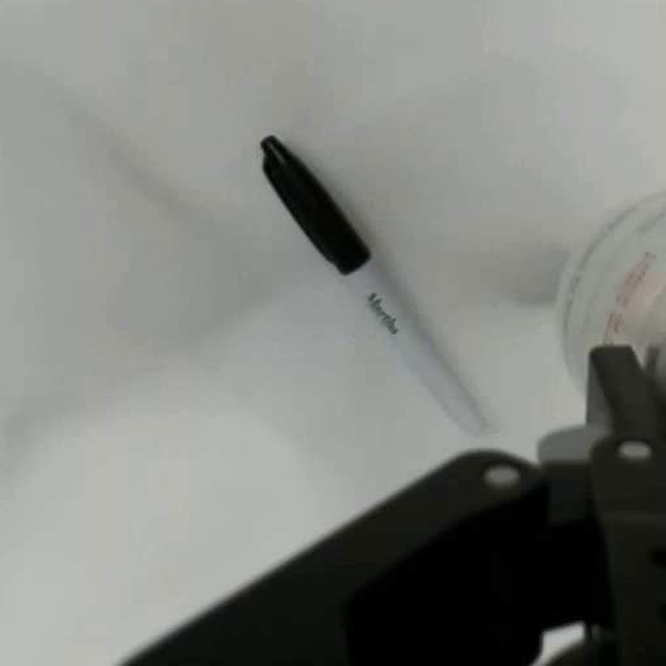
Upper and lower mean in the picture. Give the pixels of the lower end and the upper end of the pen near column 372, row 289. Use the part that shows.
column 479, row 434 and column 263, row 139
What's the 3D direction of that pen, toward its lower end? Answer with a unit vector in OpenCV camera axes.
[0.56, 0.74, 0.38]
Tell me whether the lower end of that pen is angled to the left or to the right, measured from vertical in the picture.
Right.
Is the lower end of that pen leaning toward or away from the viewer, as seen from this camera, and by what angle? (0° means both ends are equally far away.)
22° away.
